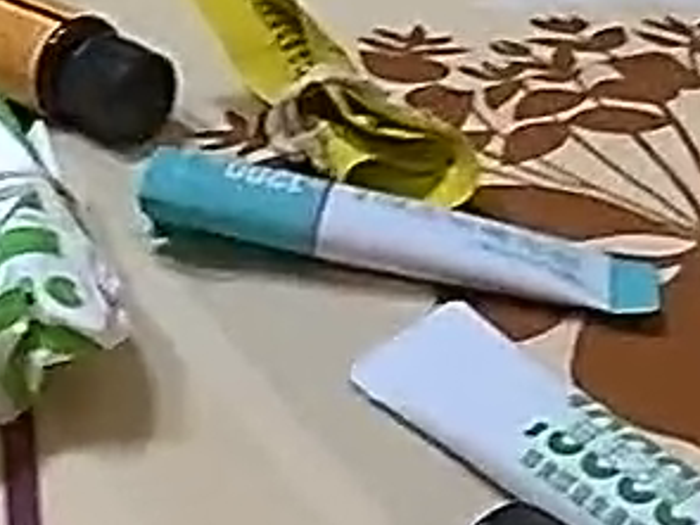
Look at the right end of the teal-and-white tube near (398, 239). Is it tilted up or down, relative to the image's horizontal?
Down
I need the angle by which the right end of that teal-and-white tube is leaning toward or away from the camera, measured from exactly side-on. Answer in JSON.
{"direction": "toward", "degrees": 2}
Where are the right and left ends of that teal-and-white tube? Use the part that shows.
(661, 301) and (133, 182)
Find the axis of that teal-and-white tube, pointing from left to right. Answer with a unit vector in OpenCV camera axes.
[0.97, 0.22, -0.07]
